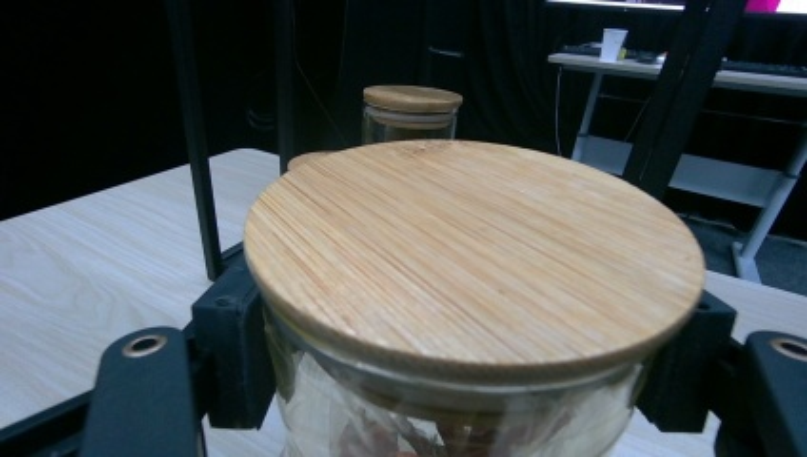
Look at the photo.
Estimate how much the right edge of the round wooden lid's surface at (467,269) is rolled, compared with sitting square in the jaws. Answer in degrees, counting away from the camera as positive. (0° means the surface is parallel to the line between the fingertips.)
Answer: 1
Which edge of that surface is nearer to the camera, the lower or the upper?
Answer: The lower edge.
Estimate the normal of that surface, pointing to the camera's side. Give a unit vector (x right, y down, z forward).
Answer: x=0.03, y=-0.85, z=-0.53
